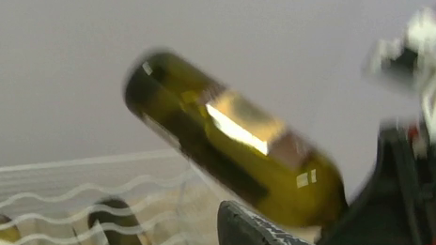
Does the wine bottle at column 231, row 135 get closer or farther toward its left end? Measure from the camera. farther
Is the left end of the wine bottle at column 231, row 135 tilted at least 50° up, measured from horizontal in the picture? no
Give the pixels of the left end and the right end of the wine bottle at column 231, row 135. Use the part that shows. column 134, row 66 and column 339, row 214
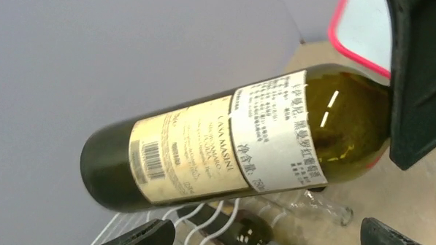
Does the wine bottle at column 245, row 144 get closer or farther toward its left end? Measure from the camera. farther
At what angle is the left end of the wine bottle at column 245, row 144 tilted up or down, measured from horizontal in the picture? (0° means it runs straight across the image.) down by 11°
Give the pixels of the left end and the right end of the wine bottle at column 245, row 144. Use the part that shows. column 82, row 177 and column 394, row 114
